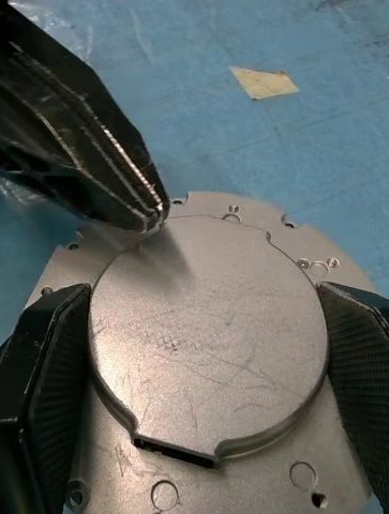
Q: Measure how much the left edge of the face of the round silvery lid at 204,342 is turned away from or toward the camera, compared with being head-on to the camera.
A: 5° toward
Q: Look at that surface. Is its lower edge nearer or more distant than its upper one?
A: nearer
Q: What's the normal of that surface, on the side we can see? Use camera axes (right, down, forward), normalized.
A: (0.05, -0.60, -0.80)
